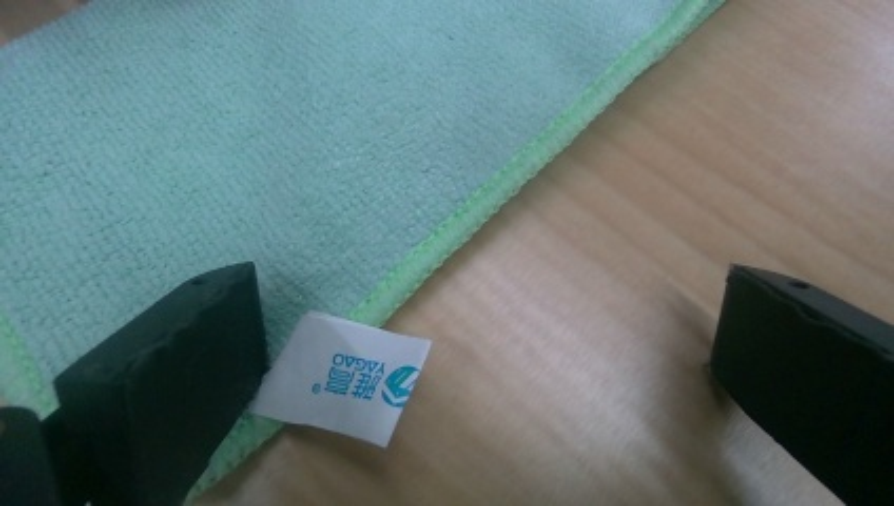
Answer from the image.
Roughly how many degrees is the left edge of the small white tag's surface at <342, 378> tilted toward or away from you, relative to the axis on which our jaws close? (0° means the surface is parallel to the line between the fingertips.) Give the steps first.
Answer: Normal (right, down, forward): (0.01, -0.30, -0.95)
Line between the fingertips: (1.00, 0.01, 0.01)
Result: 0 degrees
